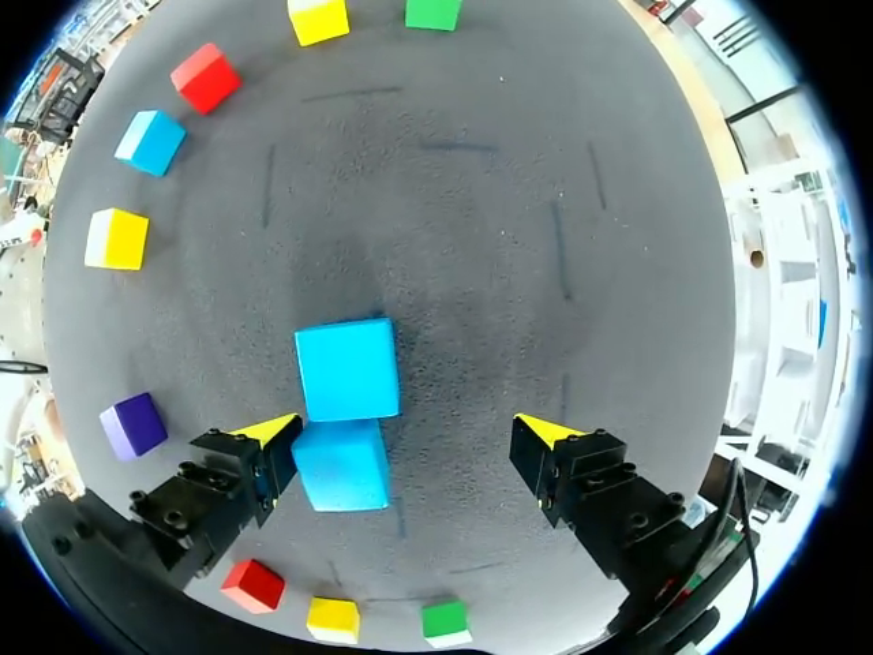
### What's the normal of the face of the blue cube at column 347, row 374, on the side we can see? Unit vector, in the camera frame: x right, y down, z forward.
(0.12, 0.09, -0.99)

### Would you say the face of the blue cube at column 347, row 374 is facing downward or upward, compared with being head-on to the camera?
down

